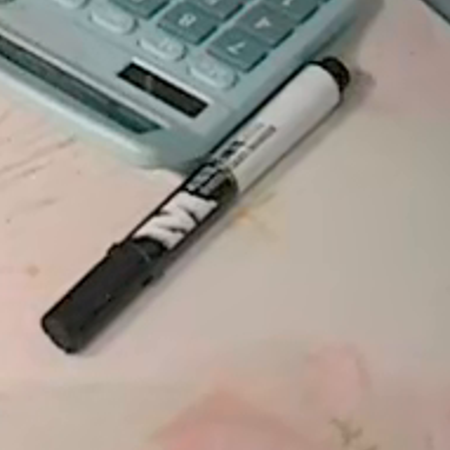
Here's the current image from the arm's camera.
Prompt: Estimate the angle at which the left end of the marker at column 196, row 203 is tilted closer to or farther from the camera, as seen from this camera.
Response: closer by 27 deg

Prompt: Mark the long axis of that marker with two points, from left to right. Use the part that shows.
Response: column 51, row 341 and column 343, row 64

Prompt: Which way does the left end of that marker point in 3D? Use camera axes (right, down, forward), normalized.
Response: x=-0.66, y=0.60, z=-0.45

